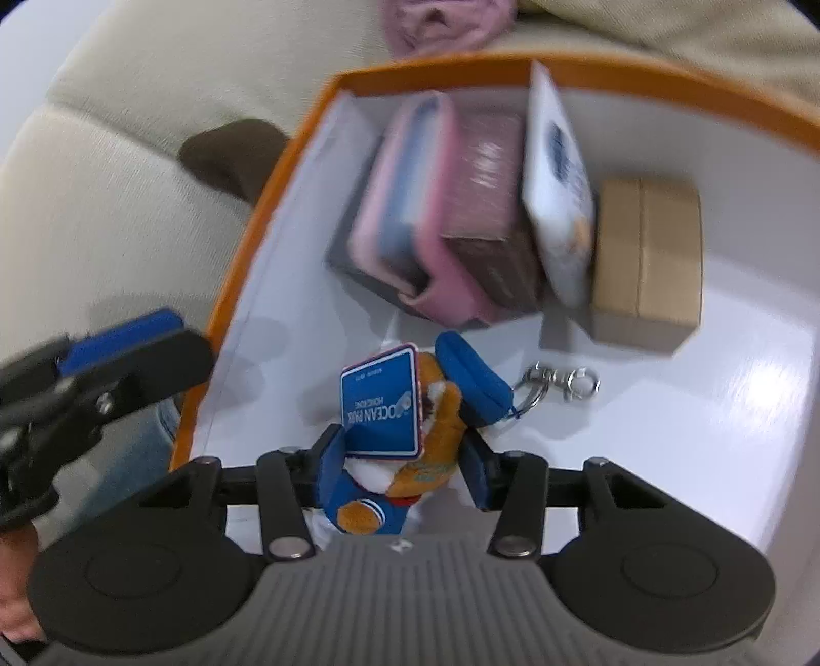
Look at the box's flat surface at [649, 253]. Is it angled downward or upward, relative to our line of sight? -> Upward
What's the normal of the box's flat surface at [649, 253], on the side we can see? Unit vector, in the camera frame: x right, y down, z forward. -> (-0.46, -0.21, -0.87)
